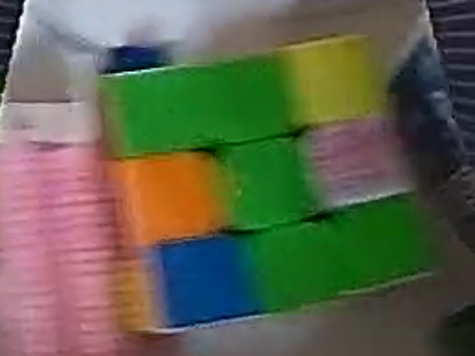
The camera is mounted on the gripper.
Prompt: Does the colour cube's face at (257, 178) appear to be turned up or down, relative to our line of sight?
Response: Up.

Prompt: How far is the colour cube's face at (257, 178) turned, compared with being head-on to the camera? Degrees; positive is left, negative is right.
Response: -7

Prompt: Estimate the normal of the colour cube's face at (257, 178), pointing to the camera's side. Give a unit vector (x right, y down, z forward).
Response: [0.11, -0.16, -0.98]

